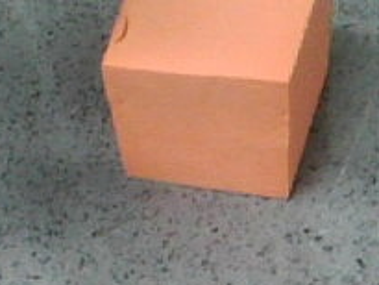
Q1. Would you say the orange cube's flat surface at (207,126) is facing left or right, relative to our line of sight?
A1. Left

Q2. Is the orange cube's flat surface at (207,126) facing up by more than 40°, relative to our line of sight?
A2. No

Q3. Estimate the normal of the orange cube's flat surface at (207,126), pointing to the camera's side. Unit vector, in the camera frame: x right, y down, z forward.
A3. [-0.25, 0.78, -0.58]

